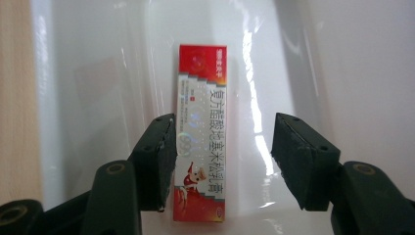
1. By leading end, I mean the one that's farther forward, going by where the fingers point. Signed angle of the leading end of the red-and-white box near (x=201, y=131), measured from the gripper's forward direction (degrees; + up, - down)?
66
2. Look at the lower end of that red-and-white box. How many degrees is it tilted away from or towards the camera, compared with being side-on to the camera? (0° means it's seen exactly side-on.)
Towards by 2 deg
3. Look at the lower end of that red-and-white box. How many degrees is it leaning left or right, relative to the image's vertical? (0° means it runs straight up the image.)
Left by 2 deg
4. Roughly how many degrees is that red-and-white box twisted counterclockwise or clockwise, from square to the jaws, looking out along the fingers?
Clockwise by 2 deg
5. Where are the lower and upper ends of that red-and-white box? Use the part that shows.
(x=198, y=221) and (x=204, y=46)
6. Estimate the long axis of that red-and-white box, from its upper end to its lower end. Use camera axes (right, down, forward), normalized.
[-0.03, 0.99, -0.10]
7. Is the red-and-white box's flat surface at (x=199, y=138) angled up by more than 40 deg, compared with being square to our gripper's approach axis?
No
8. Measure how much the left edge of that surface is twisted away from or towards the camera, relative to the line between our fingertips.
Towards by 1 deg
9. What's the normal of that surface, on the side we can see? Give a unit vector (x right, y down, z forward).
[0.02, -0.10, -0.99]
